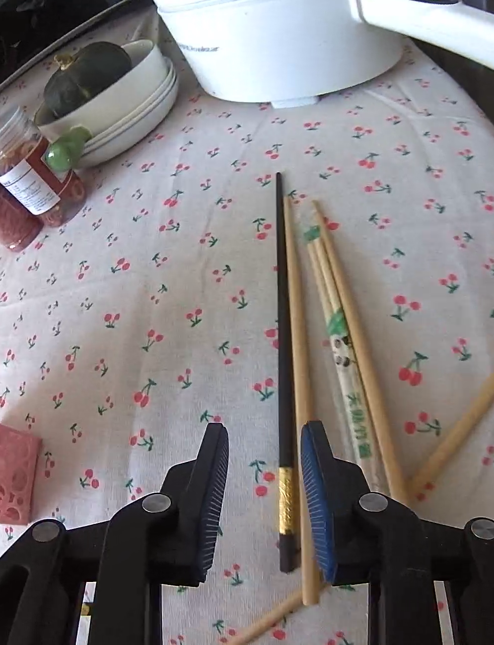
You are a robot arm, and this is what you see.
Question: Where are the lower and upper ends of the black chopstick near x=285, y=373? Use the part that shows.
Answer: x=287, y=572 and x=278, y=172

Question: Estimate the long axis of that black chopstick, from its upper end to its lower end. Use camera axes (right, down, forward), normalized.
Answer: x=-0.02, y=0.90, z=-0.44

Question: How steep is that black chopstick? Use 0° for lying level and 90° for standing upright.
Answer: 1 deg

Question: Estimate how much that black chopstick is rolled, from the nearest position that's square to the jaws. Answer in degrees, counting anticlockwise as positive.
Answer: 0

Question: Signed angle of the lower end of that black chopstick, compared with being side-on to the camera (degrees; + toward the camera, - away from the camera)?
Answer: 25

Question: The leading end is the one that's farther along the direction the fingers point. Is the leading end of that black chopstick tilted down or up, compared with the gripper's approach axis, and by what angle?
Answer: 51 deg up

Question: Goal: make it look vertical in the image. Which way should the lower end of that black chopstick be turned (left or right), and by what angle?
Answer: turn it 1 deg left

